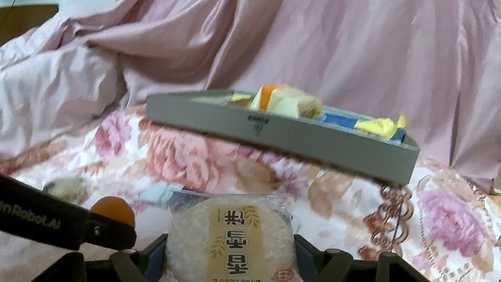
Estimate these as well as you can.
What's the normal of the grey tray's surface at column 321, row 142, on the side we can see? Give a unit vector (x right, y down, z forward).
x=-0.46, y=0.33, z=-0.82
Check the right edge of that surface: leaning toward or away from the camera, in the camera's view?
Toward the camera
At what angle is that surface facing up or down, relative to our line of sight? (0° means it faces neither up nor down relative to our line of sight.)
20 degrees down
